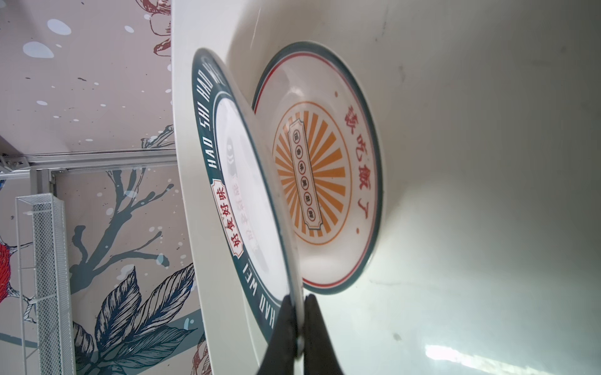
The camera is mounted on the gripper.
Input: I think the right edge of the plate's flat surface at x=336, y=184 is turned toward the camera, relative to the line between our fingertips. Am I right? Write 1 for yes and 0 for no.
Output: 1
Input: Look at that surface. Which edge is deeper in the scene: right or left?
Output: left
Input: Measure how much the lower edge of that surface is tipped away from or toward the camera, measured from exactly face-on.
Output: away by 13 degrees
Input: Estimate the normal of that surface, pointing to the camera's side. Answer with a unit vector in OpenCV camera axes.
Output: x=-0.79, y=0.17, z=-0.59
